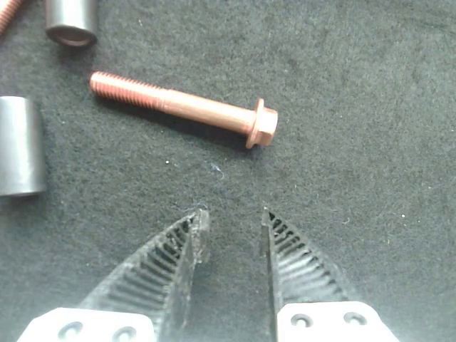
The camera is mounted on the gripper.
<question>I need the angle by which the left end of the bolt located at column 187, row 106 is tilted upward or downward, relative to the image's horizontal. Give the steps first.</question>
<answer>Ends: left column 90, row 79; right column 275, row 130
Result: Upward by 15°</answer>
